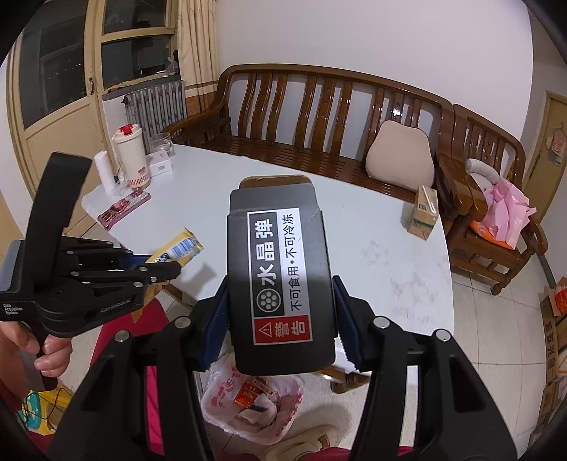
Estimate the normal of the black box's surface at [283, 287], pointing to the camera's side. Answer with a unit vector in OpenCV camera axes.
x=-0.01, y=-0.35, z=-0.94
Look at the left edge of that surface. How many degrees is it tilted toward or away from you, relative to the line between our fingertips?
1 degree away from me
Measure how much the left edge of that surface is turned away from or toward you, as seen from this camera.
1 degree away from me
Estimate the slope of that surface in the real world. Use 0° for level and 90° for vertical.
27 degrees
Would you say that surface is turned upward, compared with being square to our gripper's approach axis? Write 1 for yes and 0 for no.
1
